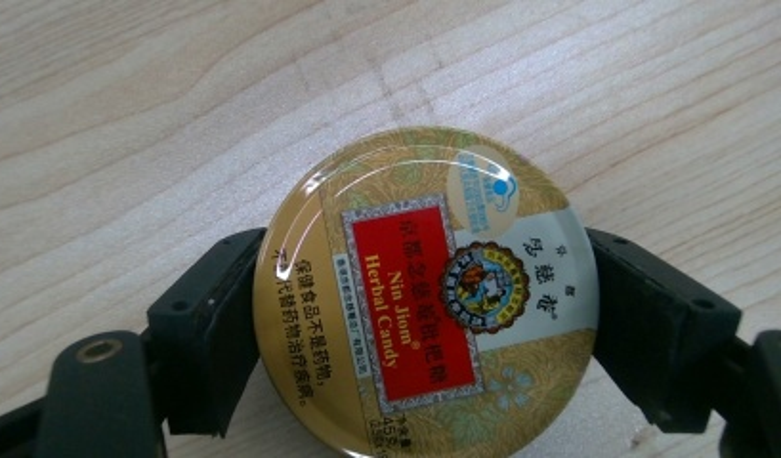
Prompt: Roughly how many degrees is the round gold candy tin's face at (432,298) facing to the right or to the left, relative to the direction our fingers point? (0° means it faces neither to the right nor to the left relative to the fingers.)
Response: right by 2 degrees

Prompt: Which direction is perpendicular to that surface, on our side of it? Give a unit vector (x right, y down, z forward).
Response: [0.06, -0.04, -1.00]

